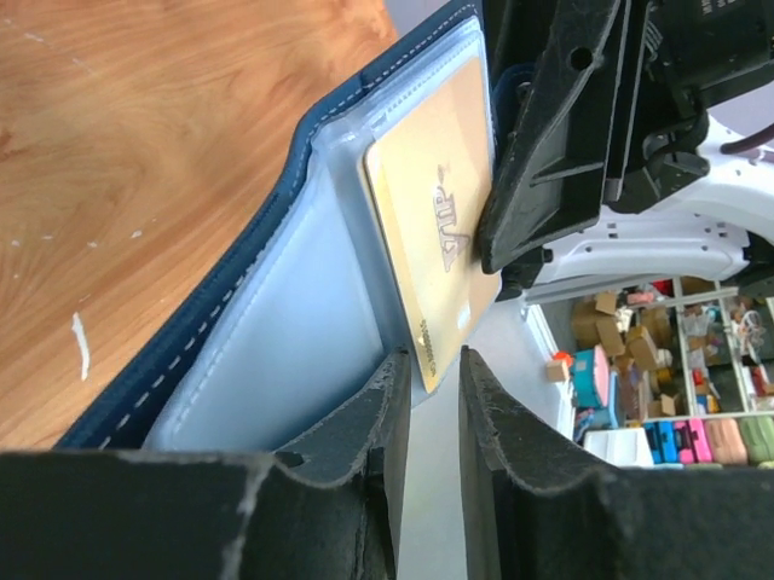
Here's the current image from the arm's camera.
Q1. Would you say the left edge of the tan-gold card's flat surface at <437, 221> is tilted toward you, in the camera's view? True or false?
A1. True.

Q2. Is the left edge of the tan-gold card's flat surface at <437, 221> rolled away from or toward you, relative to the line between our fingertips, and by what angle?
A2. Toward by 61°.

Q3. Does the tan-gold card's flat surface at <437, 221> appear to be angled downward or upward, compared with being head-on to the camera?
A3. Down.

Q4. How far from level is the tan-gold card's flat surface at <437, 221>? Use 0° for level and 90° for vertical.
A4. 23°.

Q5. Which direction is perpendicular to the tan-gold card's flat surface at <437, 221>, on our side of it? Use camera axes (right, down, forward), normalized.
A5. (0.83, 0.21, -0.51)

